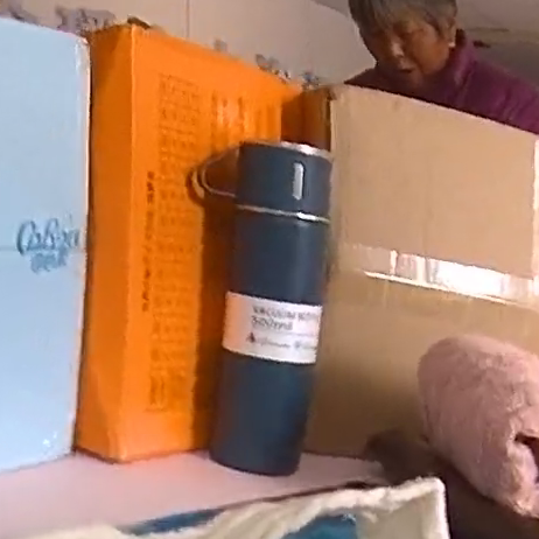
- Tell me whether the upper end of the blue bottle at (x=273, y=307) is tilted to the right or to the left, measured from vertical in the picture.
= Right.
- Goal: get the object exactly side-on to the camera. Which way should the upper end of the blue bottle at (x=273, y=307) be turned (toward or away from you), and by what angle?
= Turn it 5 degrees away from me.
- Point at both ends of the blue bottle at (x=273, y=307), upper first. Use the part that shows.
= (x=293, y=143) and (x=245, y=471)
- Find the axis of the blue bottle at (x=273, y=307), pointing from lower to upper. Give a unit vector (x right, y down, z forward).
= [0.16, -0.99, -0.04]
